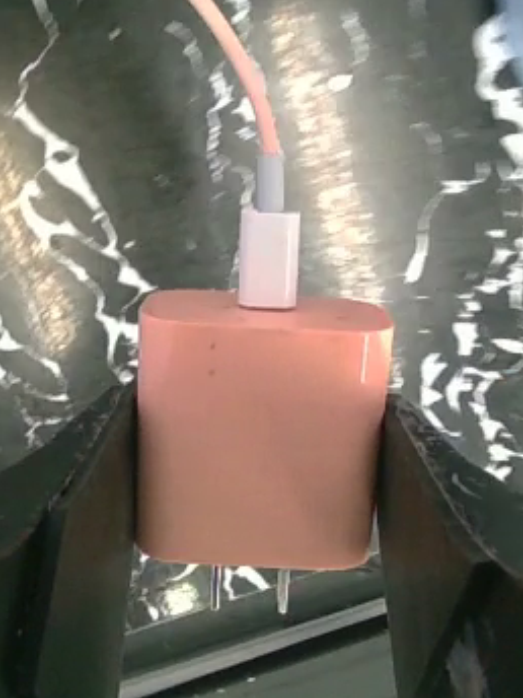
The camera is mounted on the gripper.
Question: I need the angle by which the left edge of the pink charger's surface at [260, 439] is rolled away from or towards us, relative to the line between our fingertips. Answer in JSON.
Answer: {"direction": "away", "degrees": 1}

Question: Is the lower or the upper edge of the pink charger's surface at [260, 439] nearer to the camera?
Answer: Upper.

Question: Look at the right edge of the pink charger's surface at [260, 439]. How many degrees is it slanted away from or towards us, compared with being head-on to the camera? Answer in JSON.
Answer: {"direction": "towards", "degrees": 2}

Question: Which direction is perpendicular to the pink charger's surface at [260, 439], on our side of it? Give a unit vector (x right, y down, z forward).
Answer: x=-0.03, y=0.24, z=-0.97

